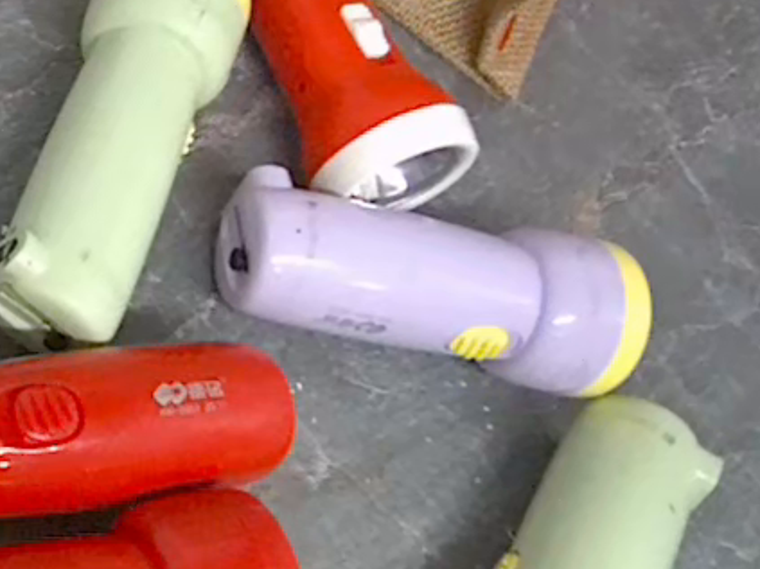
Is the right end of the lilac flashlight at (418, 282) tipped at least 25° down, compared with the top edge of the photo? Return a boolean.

false

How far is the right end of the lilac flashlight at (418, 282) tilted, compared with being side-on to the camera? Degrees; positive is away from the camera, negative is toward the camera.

34

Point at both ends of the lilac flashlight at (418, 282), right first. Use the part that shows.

(647, 336) and (216, 235)

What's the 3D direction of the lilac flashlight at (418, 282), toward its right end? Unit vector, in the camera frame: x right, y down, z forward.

[0.83, 0.19, 0.53]

